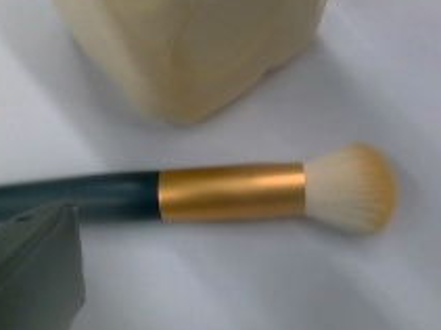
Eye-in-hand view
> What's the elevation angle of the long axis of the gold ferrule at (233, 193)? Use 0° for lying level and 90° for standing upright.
6°.
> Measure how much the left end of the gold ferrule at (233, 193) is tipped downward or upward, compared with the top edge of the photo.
4° downward.
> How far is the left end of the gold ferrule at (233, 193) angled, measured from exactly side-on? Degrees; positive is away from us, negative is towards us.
5
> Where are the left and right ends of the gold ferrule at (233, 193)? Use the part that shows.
(160, 197) and (305, 188)
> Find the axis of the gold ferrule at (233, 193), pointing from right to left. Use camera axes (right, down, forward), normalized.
(-0.99, 0.07, 0.11)
